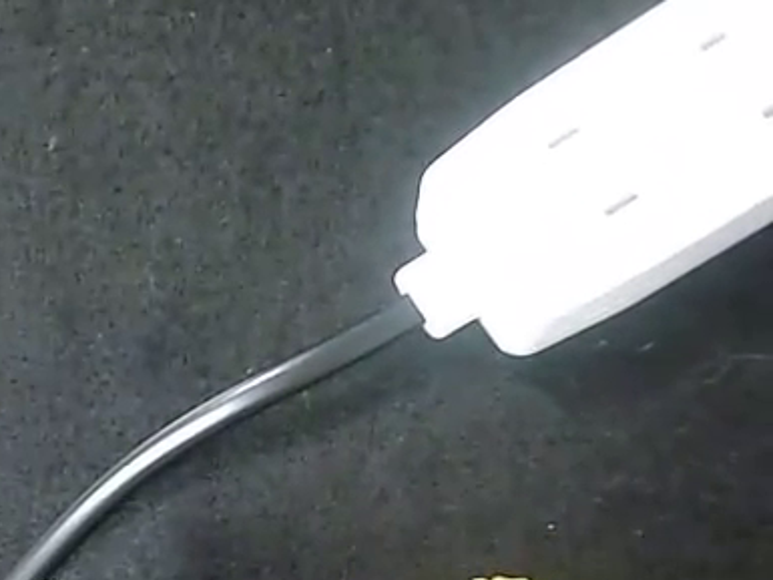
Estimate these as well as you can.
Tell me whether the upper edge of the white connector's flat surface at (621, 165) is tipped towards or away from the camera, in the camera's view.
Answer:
away from the camera
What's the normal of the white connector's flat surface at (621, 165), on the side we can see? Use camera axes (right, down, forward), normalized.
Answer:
(-0.11, -0.29, -0.95)
